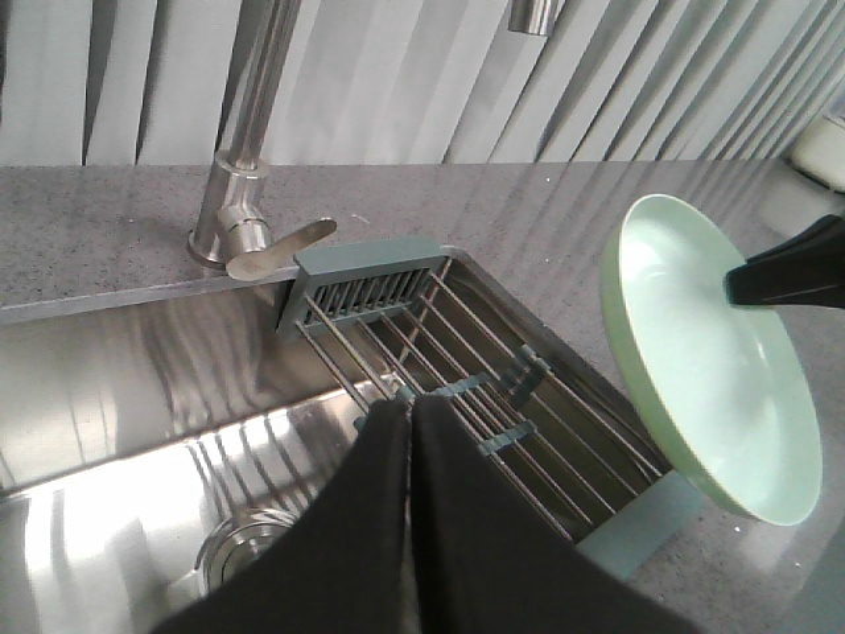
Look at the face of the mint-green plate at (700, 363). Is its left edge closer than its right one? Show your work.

Normal (right, down, forward): x=0.55, y=-0.39, z=-0.74
Result: Yes.

